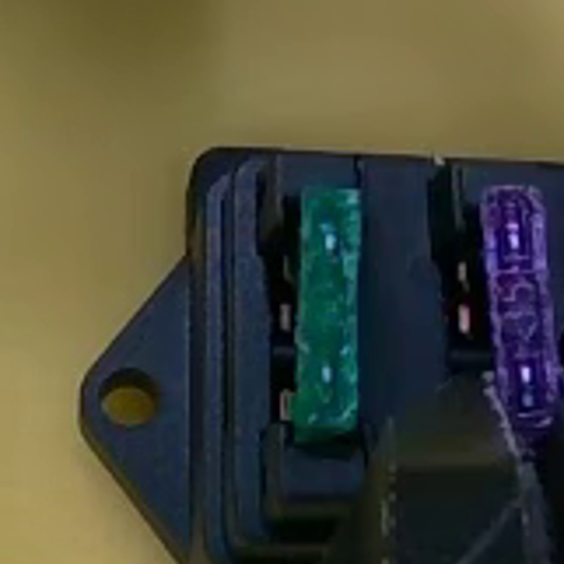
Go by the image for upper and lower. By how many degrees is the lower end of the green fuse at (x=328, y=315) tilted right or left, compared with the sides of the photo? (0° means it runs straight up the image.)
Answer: left by 2 degrees
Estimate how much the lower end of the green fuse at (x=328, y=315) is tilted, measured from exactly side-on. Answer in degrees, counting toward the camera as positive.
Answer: 17
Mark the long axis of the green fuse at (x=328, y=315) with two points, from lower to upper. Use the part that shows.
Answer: (x=324, y=440) and (x=332, y=190)
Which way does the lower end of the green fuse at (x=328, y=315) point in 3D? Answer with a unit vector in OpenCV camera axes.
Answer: (-0.04, 0.95, -0.31)
